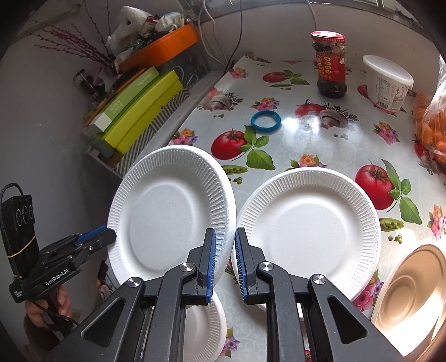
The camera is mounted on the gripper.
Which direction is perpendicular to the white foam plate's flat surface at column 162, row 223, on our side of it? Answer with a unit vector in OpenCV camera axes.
[-0.36, -0.39, -0.85]

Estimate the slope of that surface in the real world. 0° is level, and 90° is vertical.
7 degrees

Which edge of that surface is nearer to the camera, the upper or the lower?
the lower edge

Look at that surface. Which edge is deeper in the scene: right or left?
the left edge

